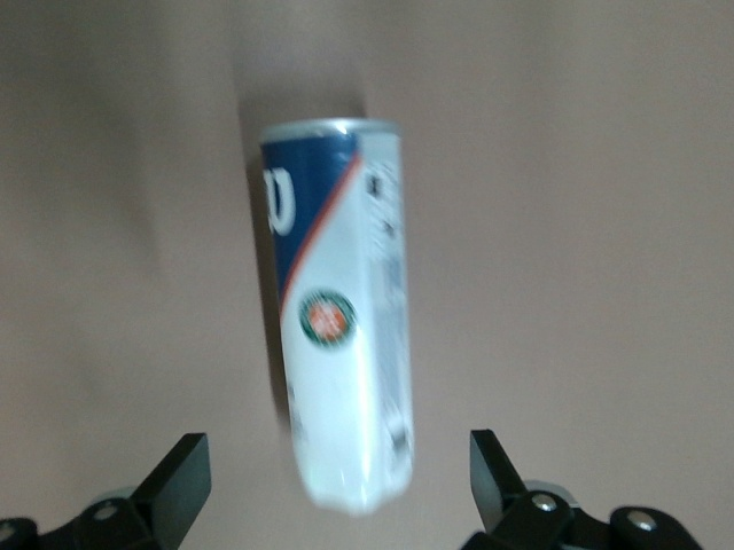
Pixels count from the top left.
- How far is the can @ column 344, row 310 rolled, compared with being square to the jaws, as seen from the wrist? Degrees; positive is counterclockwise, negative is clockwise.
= 6
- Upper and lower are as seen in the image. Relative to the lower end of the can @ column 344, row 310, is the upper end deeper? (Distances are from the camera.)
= no
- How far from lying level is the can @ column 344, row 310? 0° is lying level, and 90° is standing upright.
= 1°
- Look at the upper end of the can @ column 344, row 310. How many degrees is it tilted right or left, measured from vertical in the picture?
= left by 7°
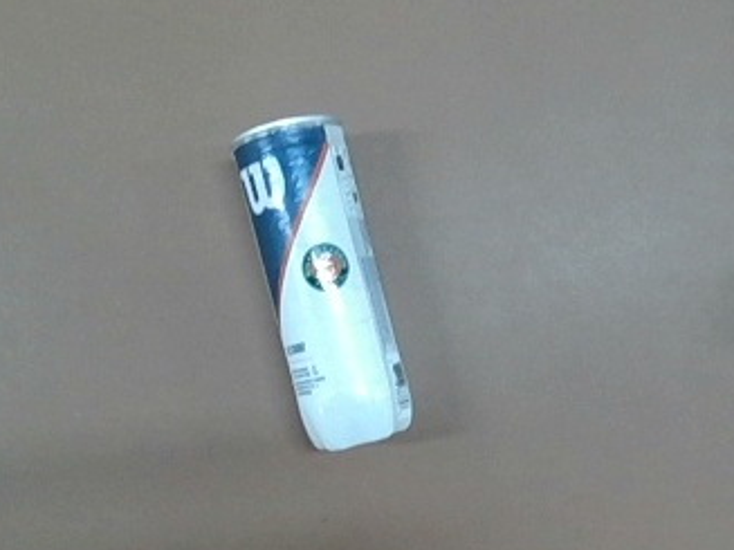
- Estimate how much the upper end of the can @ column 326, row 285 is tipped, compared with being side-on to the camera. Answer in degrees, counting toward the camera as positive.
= -3
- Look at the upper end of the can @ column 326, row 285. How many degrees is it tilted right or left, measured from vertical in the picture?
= left by 13°
